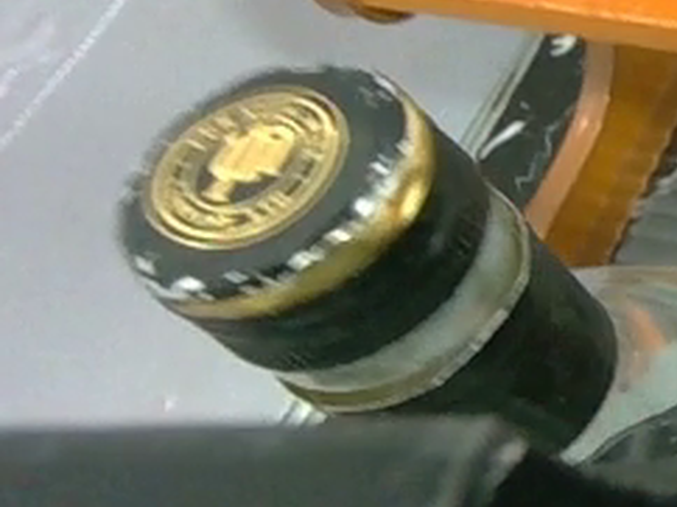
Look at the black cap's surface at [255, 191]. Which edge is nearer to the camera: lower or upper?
Lower

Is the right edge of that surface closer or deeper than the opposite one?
Closer

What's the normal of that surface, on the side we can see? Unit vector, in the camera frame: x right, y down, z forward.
[-0.56, -0.39, -0.73]

